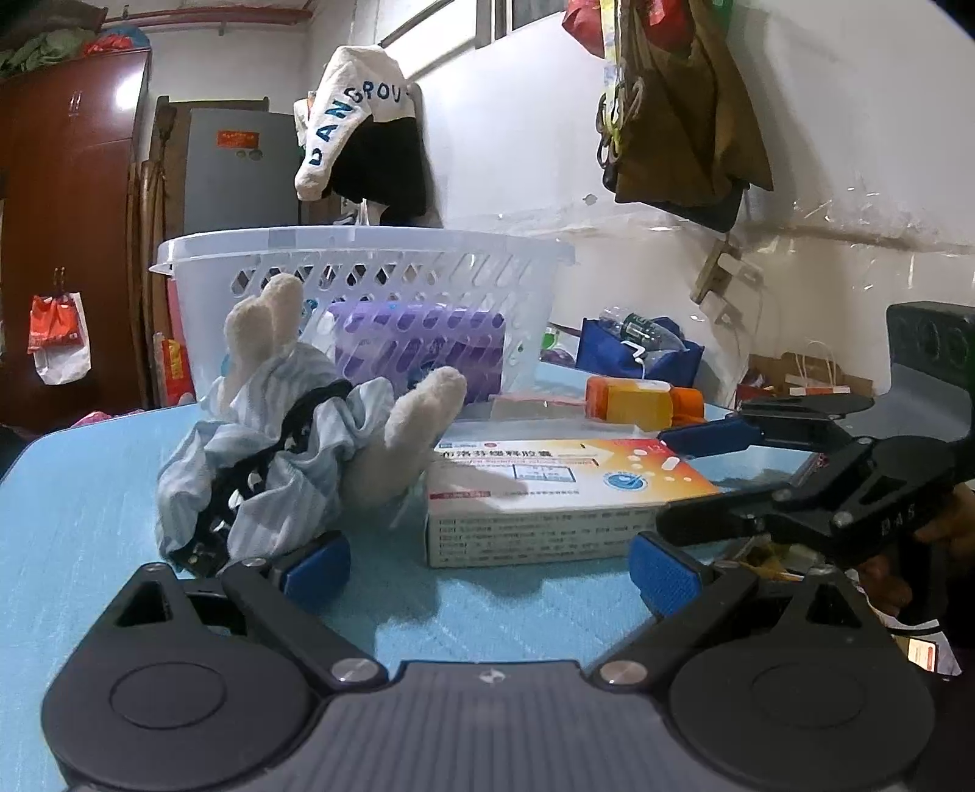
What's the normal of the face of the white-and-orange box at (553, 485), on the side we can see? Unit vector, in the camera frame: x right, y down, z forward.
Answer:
x=0.04, y=-0.95, z=-0.31
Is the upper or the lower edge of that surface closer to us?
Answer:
lower
